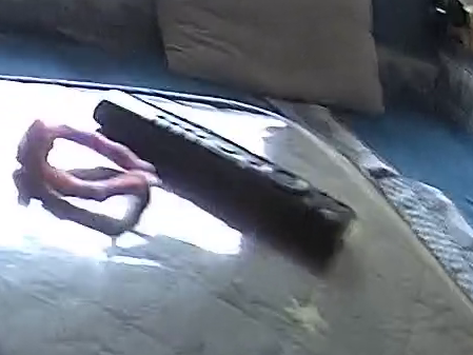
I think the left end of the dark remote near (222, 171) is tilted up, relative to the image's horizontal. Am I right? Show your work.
Ends: left (96, 107); right (342, 242)
Result: Yes.
